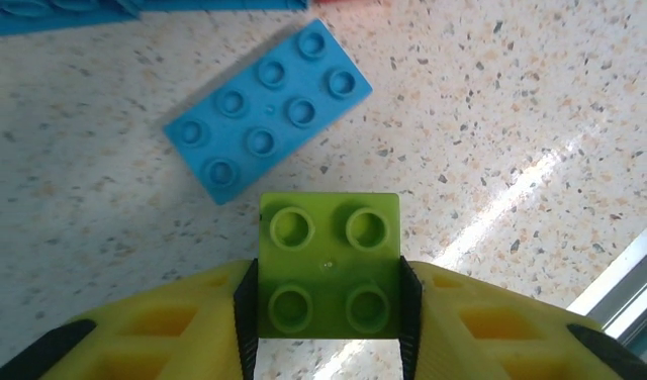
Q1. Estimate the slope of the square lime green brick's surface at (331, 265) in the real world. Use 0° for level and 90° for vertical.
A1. 7 degrees

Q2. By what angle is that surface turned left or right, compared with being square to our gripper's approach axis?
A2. Right by 1 degree

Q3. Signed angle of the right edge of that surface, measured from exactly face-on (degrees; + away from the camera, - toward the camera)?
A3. 0

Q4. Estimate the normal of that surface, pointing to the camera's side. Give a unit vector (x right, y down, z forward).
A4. [-0.01, -0.04, -1.00]

